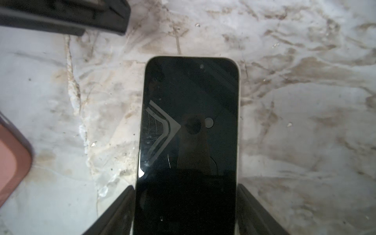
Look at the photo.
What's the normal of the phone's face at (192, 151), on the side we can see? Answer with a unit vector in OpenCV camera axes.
[-0.04, -0.08, -1.00]
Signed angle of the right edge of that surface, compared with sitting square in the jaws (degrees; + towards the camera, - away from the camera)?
4
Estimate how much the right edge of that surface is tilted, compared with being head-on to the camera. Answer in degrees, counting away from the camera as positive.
-1
